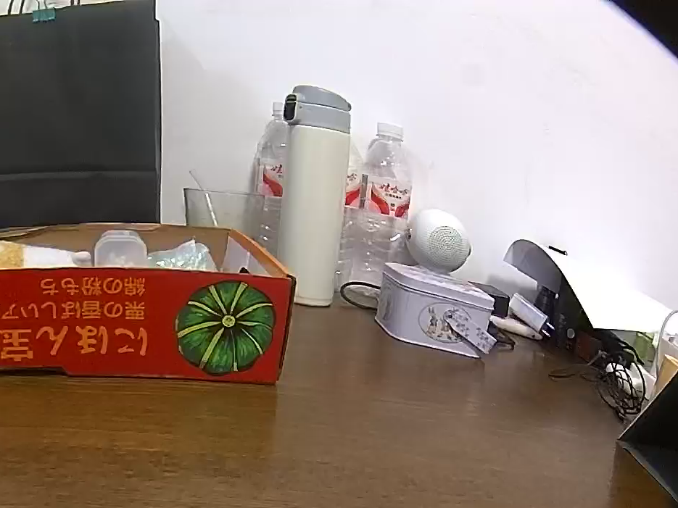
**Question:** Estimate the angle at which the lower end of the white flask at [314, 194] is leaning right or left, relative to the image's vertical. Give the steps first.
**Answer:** Ends: lower [304, 304]; upper [318, 86]
Result: 4° left

